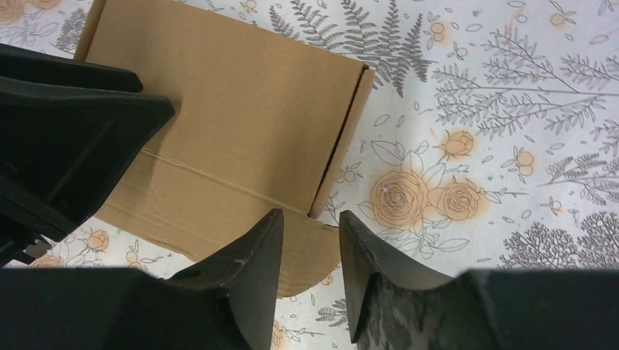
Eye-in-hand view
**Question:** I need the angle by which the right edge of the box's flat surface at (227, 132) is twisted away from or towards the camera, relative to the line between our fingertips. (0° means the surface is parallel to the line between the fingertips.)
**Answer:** Towards the camera by 8°

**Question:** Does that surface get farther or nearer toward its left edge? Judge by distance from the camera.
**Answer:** Farther

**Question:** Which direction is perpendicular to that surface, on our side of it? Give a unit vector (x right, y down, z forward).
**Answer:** (-0.15, -0.04, -0.99)

